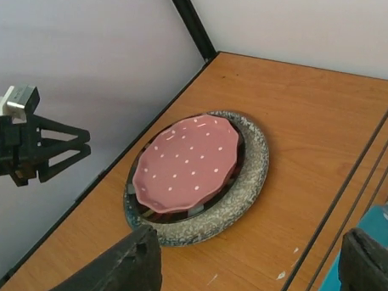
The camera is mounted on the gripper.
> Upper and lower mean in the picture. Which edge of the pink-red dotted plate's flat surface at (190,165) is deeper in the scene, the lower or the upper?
the upper edge
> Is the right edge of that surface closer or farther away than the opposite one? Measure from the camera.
closer
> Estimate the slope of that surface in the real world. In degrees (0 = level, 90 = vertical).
2 degrees
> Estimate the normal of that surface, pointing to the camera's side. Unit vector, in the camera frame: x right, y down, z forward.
(-0.46, -0.60, -0.66)
